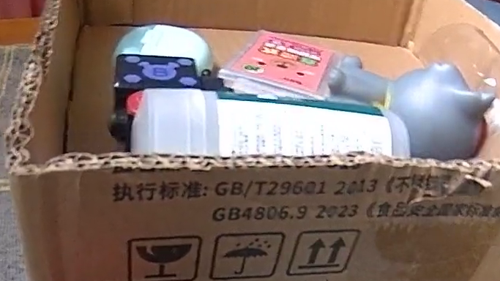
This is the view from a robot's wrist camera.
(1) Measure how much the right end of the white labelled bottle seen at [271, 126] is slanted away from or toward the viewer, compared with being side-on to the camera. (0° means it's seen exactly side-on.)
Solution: Away by 20 degrees.
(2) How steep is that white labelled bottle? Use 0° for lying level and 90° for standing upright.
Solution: 1 degree.
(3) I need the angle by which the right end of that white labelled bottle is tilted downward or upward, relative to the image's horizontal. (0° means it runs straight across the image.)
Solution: Down by 4 degrees.
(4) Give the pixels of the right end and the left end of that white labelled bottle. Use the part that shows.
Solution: [409, 138] and [131, 121]
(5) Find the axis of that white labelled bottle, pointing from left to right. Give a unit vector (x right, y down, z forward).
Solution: [0.96, 0.04, 0.29]
